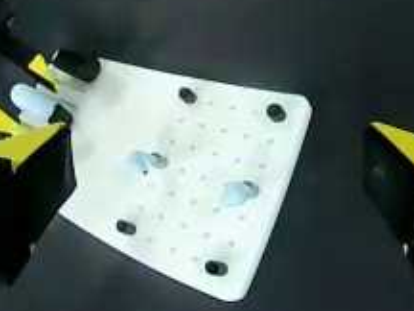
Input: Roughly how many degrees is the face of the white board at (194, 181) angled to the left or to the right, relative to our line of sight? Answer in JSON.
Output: {"direction": "left", "degrees": 27}
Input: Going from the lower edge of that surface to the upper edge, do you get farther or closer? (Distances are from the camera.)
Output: Farther
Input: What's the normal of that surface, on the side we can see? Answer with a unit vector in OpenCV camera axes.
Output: x=-0.42, y=-0.32, z=-0.85
